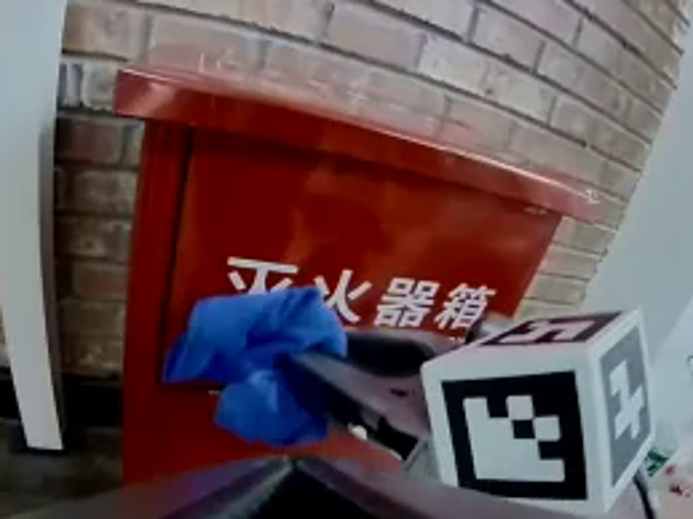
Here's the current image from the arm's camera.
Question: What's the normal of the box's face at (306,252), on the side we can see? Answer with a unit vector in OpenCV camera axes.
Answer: (0.32, 0.47, -0.83)

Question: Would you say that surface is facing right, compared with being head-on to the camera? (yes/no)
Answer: yes

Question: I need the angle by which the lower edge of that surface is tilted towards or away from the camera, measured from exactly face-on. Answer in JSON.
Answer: {"direction": "away", "degrees": 28}

